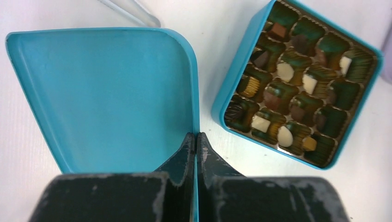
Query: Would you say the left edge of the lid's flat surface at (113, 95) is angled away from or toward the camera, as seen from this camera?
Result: Away from the camera.
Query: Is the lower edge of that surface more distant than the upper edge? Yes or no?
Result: Yes.
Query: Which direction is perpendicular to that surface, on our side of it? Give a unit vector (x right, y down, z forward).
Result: [-0.22, 0.34, -0.91]
